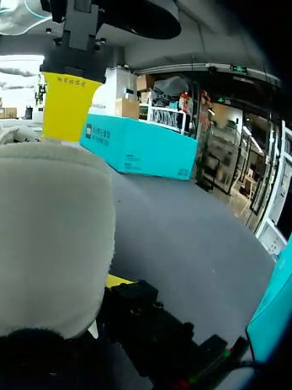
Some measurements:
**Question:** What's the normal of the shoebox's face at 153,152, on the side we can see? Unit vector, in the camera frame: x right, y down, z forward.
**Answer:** (0.54, 0.47, -0.69)

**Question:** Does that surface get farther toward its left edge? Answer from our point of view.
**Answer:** No

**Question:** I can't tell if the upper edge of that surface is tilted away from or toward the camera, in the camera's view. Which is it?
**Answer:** Toward

